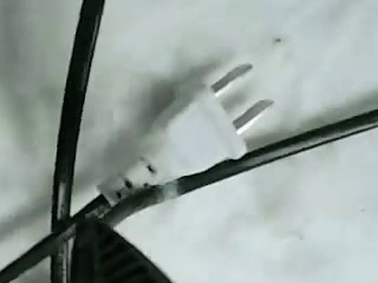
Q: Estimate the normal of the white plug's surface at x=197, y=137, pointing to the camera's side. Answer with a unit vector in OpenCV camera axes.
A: (0.42, 0.10, -0.90)
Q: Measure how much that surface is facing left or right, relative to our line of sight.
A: Right by 26°
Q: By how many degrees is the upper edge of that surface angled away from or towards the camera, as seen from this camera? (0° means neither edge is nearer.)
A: Towards the camera by 6°
